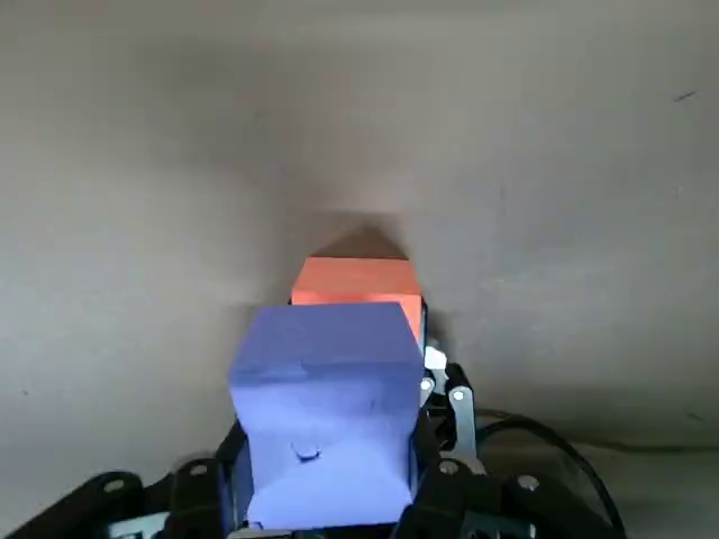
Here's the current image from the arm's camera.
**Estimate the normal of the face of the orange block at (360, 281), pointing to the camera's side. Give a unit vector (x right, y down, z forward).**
x=0.05, y=-0.94, z=-0.34

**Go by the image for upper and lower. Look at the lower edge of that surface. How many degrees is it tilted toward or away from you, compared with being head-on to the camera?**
68 deg toward

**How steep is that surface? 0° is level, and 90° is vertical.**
88 deg

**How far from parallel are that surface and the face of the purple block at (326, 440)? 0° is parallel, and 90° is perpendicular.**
85 deg

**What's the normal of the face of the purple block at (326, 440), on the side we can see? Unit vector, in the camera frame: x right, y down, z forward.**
x=0.06, y=0.27, z=-0.96

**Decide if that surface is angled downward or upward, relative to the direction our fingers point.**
down

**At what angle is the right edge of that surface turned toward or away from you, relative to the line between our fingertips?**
4 deg away

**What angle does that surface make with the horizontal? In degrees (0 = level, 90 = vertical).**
6 deg

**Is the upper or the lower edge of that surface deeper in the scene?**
lower

